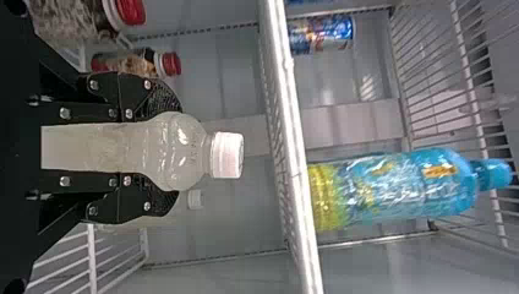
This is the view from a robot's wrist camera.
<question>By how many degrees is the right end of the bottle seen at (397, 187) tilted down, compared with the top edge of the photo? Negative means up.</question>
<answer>-6</answer>
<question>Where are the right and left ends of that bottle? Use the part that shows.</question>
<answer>(512, 176) and (311, 197)</answer>
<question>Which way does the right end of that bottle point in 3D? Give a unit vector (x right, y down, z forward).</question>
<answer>x=1.00, y=-0.10, z=0.00</answer>
